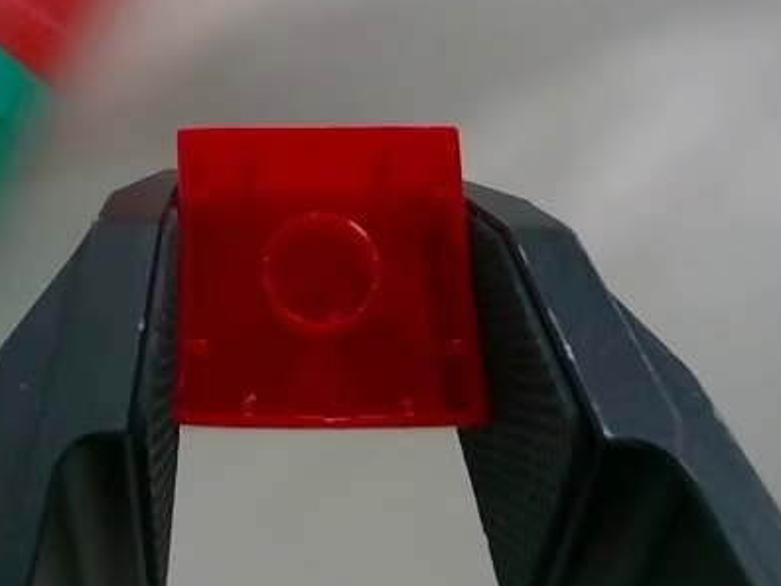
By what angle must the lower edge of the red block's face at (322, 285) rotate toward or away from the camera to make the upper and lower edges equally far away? Turn it away from the camera by 6 deg.
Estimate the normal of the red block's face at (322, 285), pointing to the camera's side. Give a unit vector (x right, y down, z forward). [0.01, -0.09, -1.00]
